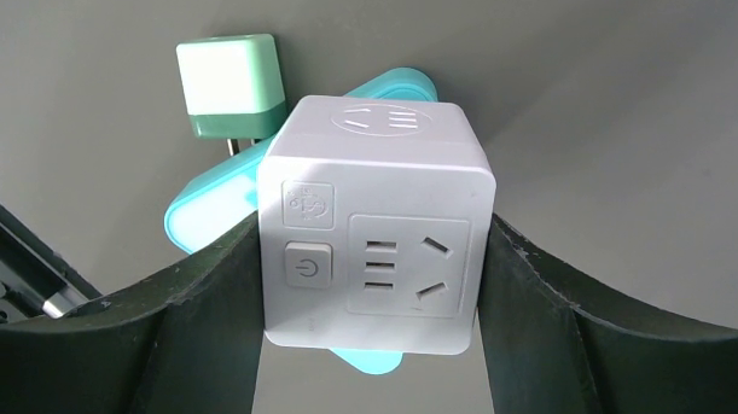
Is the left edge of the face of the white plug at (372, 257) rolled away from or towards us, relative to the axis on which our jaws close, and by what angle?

1 deg away

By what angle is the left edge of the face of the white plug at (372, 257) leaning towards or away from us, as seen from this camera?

2 deg away

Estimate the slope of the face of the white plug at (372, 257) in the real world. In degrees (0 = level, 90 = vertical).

13 deg

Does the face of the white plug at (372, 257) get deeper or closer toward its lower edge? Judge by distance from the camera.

Deeper

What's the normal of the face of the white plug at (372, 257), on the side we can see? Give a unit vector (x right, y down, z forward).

x=-0.04, y=0.40, z=-0.92

